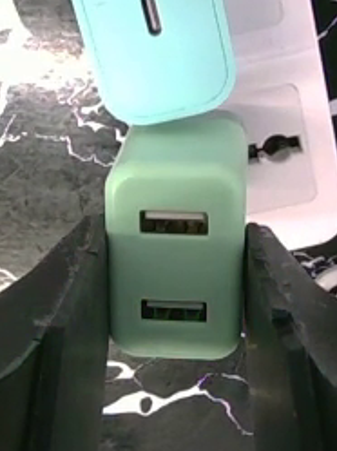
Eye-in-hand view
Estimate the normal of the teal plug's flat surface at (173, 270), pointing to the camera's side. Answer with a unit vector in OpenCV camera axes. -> (-0.15, 0.35, -0.93)
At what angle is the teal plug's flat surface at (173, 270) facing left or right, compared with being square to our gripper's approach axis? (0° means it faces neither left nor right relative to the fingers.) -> 8° left
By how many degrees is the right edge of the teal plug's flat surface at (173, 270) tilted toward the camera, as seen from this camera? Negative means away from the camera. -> 9
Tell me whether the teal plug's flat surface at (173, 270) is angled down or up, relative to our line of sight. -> down
